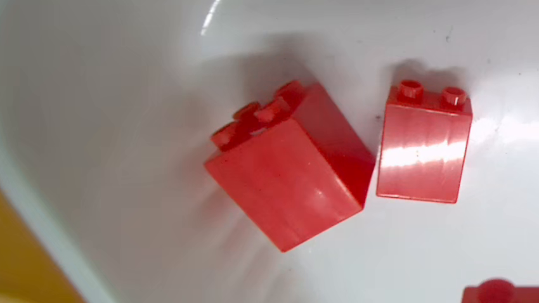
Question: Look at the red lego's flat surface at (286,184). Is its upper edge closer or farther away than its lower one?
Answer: closer

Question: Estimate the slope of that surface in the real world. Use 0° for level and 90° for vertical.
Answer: 5 degrees

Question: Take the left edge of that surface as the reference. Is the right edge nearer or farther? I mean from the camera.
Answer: nearer

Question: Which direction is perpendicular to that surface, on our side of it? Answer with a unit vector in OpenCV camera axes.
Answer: x=-0.30, y=0.50, z=-0.81

